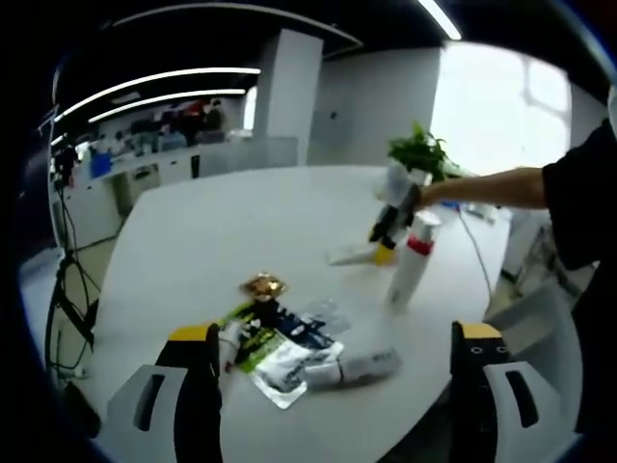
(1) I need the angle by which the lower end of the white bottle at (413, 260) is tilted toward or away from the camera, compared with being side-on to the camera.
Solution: Away from the camera by 27 degrees.
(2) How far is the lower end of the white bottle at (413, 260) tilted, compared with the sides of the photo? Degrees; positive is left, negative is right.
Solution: 22
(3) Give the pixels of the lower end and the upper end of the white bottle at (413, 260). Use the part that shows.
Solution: (392, 307) and (430, 212)
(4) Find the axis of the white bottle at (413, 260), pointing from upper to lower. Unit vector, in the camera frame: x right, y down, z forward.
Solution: [-0.11, 0.90, 0.42]
